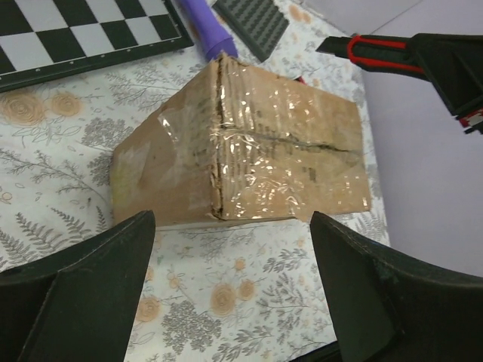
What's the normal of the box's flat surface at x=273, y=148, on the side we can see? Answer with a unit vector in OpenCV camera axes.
x=0.61, y=-0.20, z=-0.77
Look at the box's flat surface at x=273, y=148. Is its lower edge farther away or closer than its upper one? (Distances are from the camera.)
Closer
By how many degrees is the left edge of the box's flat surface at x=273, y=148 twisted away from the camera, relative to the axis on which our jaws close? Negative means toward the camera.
-36
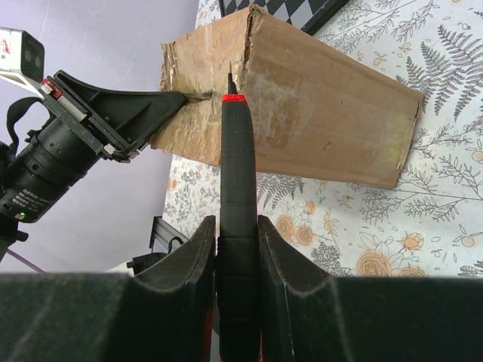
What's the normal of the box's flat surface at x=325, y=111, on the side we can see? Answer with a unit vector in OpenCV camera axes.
x=0.53, y=0.25, z=-0.81
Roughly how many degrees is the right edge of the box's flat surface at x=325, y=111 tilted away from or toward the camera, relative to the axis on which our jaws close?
32 degrees away from the camera
